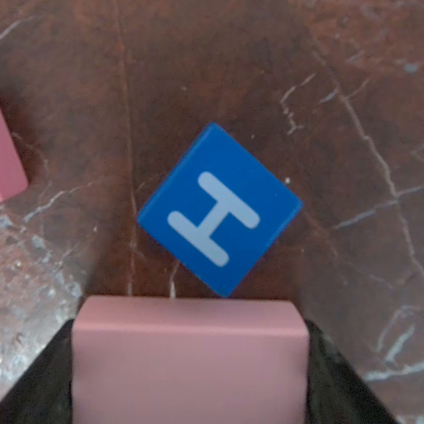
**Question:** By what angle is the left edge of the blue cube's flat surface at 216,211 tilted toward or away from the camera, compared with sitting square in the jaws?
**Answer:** 1° away from the camera.

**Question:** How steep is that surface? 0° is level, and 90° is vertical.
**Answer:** 0°.

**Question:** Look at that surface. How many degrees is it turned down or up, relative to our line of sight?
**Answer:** 15° down.

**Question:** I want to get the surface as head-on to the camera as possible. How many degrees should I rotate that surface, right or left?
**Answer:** Turn it 5° left.

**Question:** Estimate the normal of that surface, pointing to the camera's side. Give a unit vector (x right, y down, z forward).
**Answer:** [0.06, 0.26, -0.96]

